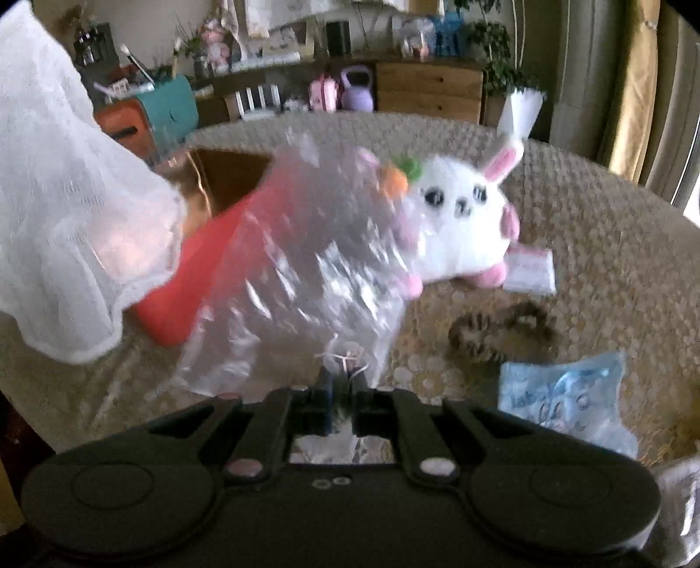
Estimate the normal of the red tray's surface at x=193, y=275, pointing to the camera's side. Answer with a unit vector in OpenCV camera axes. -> [0.82, 0.37, -0.43]
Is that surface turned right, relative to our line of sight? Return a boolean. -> True
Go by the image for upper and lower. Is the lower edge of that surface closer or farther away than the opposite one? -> Farther away
